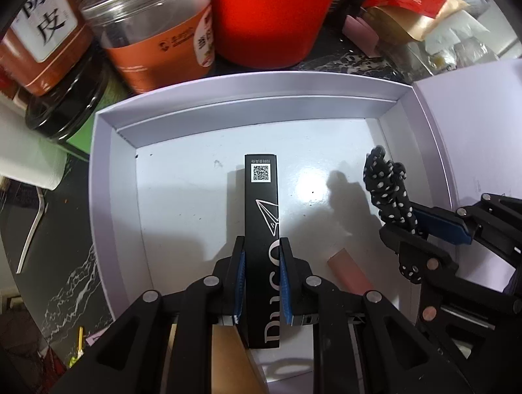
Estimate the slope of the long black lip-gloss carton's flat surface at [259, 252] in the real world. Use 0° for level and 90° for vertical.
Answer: 4°.
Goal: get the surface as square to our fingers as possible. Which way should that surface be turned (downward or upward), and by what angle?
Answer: Turn it down by 27°.
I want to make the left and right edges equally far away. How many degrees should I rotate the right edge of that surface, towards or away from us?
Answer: Turn it towards us by 3°.
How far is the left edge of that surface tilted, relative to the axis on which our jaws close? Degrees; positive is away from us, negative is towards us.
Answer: -2
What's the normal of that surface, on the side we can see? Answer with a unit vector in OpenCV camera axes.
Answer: x=0.06, y=-0.17, z=-0.98
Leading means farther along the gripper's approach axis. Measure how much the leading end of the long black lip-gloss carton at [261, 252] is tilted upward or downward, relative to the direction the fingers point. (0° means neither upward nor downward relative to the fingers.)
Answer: Up by 63°.
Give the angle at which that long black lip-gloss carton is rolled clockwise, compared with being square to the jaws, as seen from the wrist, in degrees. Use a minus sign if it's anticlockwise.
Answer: -1
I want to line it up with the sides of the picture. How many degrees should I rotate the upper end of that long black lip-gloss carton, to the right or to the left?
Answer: Turn it right by 1°.
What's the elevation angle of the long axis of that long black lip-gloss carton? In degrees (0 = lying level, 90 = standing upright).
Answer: 2°.
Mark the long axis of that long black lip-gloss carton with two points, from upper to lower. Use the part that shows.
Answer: [260, 154] and [262, 348]
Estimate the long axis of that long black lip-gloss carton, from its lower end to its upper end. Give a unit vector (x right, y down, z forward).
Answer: x=-0.01, y=-0.98, z=0.18
